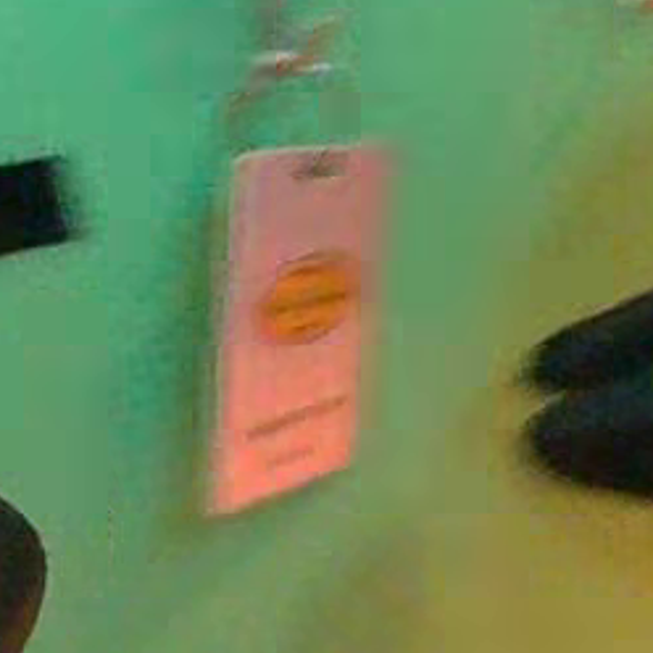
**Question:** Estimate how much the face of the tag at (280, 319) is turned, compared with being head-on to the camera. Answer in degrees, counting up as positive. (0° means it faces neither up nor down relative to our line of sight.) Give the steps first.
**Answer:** Normal (right, down, forward): (0.56, 0.34, -0.76)
Result: -23

